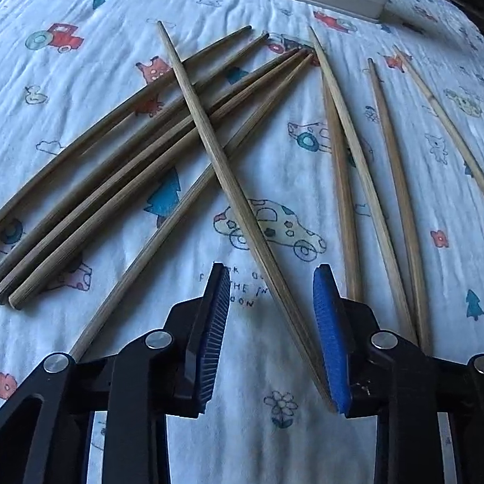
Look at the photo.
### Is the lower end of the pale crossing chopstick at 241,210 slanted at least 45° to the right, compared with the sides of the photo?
Nope.

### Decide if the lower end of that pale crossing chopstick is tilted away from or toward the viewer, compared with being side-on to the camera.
Toward.

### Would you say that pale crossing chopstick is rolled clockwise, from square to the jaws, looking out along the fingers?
Nope.

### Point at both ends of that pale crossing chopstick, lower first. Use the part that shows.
332,395 and 159,20

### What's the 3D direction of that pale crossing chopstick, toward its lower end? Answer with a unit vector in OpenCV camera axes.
[0.40, 0.89, -0.22]

